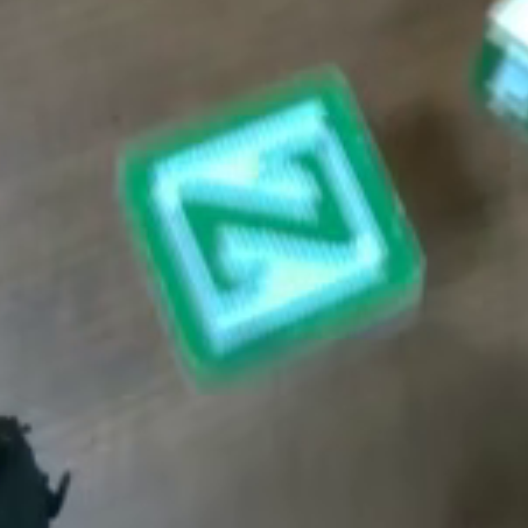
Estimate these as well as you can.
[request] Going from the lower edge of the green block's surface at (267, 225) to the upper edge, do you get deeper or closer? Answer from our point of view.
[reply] deeper
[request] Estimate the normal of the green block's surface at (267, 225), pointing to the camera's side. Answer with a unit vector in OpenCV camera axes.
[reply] (-0.15, -0.18, -0.97)
